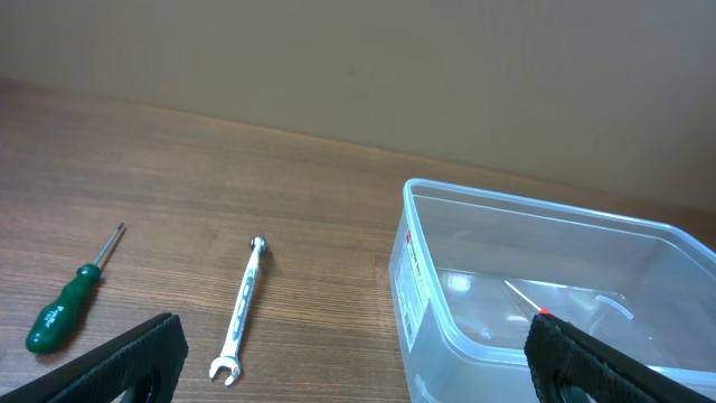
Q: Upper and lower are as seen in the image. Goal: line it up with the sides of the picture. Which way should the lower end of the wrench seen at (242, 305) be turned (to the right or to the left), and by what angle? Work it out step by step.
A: Ends: lower (221, 384); upper (260, 235)
Result: turn it right by 15 degrees
